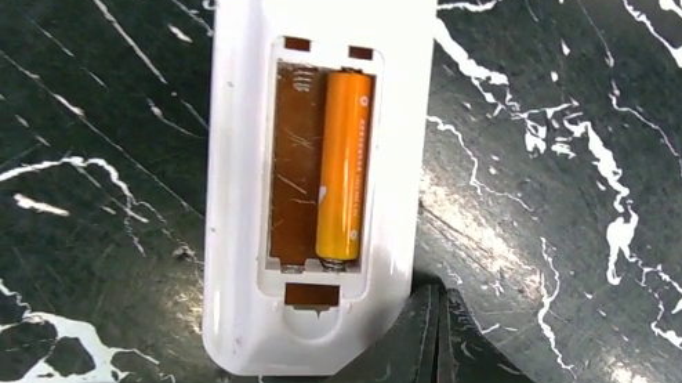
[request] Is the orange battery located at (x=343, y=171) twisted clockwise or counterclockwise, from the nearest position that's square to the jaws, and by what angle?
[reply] 7° clockwise
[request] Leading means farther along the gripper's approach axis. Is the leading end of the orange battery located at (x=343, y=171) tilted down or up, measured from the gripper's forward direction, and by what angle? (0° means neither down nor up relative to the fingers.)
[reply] 50° up
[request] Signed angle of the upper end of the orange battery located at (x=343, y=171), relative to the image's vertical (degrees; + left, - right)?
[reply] -4
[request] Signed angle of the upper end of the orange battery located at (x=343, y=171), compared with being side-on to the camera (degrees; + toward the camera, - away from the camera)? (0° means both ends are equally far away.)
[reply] 4
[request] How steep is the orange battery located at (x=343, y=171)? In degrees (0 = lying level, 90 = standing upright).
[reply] 1°
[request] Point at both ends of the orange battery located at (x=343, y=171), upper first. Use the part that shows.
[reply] (x=351, y=71) and (x=335, y=269)
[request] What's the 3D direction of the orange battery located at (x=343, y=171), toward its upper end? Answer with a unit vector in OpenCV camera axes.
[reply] [0.08, -0.99, -0.11]
